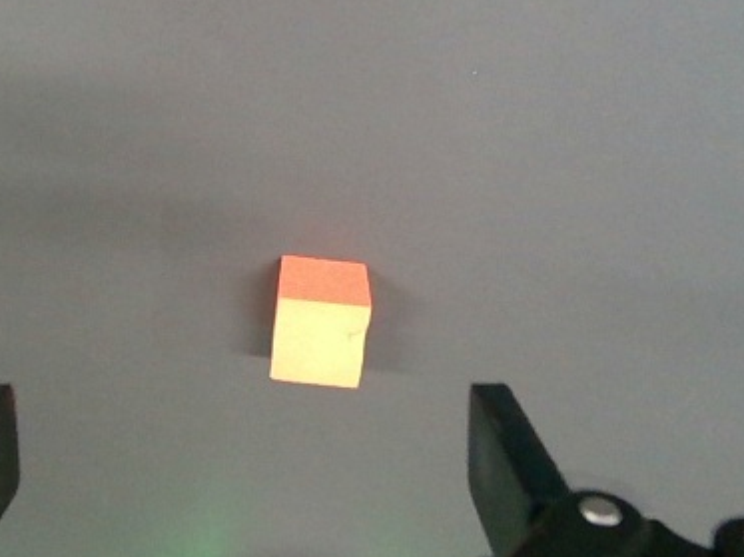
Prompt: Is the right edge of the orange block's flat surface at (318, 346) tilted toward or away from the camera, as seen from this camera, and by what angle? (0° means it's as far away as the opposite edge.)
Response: 2 degrees away from the camera

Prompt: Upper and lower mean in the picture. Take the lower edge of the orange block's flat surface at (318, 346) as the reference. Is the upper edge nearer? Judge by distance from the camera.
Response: yes

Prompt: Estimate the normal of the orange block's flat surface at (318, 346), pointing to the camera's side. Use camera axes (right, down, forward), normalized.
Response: x=0.09, y=0.46, z=-0.89

